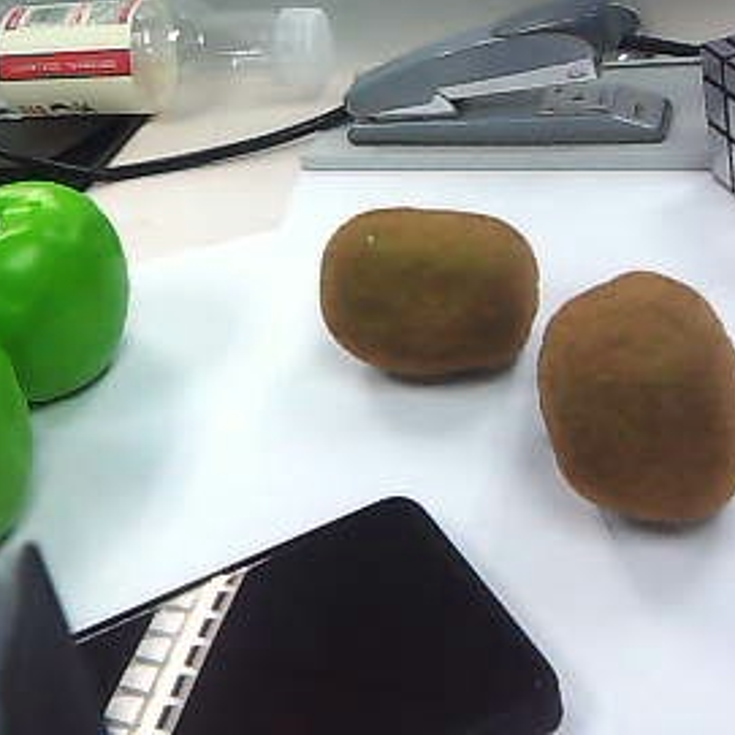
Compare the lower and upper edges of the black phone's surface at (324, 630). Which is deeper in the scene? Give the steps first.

Normal (right, down, forward): x=-0.17, y=-0.79, z=-0.59
Result: Upper

